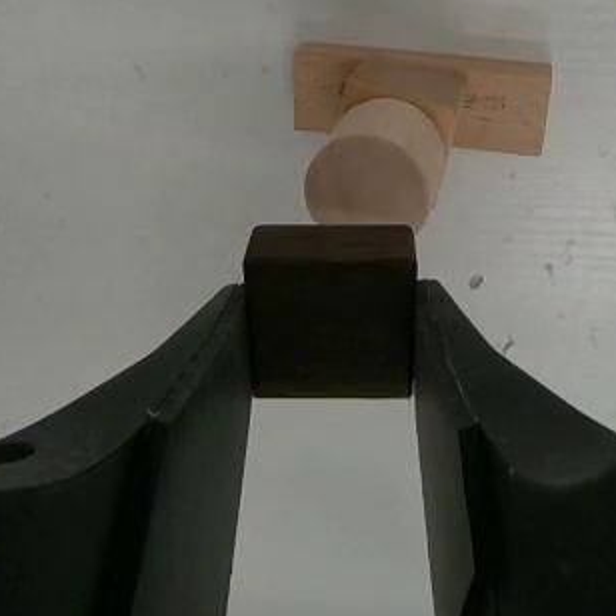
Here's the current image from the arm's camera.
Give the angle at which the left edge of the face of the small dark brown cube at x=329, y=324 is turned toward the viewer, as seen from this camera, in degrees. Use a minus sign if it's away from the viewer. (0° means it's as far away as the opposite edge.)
0
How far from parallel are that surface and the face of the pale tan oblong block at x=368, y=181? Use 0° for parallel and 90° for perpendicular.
13°
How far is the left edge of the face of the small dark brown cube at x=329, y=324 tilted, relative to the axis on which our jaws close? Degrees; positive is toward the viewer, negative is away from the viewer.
2
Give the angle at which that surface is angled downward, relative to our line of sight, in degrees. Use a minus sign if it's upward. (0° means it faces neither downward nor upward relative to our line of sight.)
30
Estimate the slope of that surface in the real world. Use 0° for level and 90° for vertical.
14°
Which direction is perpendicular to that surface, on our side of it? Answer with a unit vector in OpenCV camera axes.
x=-0.02, y=0.48, z=-0.88
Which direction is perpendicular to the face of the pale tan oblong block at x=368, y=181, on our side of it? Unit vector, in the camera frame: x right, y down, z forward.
x=-0.25, y=0.51, z=-0.82
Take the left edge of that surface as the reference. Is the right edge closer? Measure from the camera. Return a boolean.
true
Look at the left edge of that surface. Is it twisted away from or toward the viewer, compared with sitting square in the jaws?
away
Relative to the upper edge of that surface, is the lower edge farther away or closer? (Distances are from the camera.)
farther away
